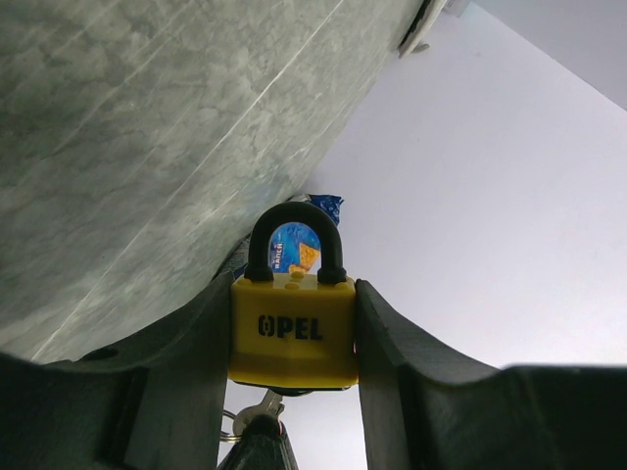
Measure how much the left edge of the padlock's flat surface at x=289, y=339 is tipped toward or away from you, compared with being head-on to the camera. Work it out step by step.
Normal (right, down, forward): [-0.02, 0.05, -1.00]
Result: away by 5°
